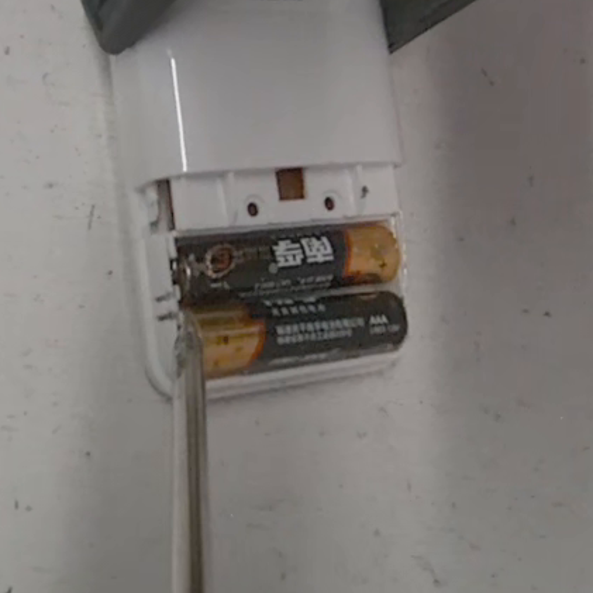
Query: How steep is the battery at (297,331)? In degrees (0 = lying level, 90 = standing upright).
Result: 1 degree
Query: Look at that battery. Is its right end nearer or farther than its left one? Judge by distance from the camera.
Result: Farther
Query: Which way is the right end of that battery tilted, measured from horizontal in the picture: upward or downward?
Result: Upward
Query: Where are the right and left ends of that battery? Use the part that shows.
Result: (405,314) and (191,348)
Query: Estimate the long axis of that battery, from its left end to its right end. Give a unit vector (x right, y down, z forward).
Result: (0.86, -0.13, 0.49)
